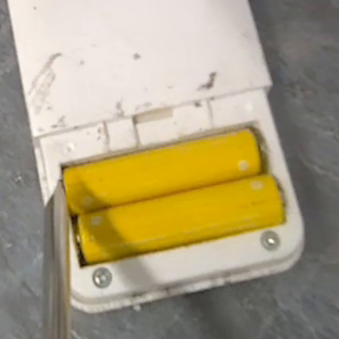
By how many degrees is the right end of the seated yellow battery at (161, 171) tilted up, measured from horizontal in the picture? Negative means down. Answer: 12
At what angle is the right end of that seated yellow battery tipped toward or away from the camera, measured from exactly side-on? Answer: 6° away from the camera
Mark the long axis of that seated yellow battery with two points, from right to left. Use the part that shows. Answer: (260, 149) and (65, 192)
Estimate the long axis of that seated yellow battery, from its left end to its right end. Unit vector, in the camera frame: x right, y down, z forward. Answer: [0.97, -0.21, 0.12]
